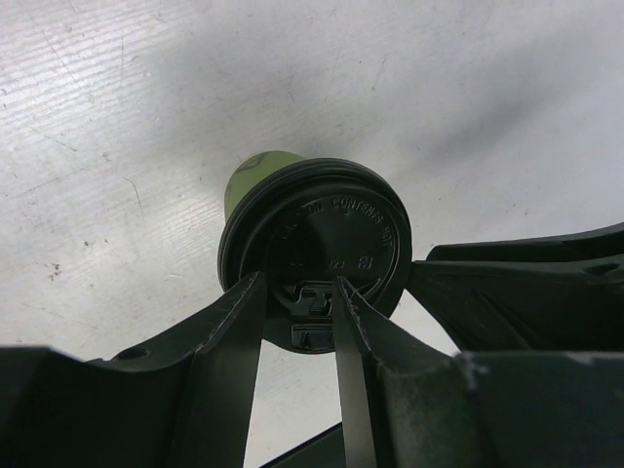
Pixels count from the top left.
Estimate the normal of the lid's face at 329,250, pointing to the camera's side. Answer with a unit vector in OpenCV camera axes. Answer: x=0.30, y=0.32, z=-0.90
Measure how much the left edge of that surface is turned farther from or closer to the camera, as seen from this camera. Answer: closer to the camera by 21°
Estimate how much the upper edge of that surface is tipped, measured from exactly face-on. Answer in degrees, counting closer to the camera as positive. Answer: 22
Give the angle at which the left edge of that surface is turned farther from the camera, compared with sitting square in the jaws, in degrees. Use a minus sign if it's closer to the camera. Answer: -18
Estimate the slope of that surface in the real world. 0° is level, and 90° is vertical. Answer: 4°
